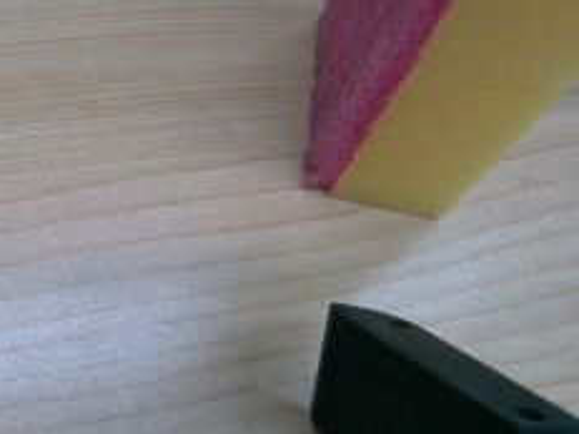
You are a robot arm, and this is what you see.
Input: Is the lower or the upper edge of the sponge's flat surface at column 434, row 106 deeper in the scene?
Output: Lower
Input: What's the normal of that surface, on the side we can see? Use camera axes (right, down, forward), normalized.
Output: (-0.06, 0.76, -0.65)
